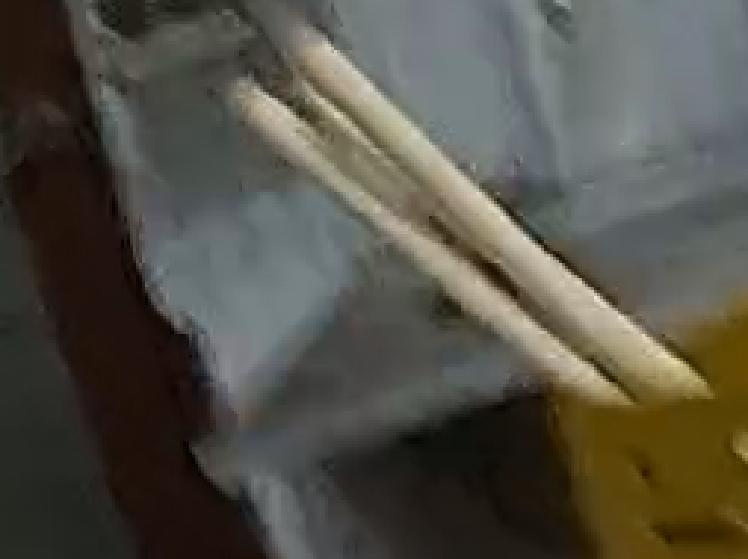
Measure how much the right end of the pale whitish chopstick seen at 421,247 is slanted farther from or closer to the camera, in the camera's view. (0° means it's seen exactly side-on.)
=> closer by 1 degree
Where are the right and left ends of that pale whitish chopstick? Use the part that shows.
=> 610,410 and 235,83
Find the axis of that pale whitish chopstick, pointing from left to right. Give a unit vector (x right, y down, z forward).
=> [0.76, 0.64, -0.03]
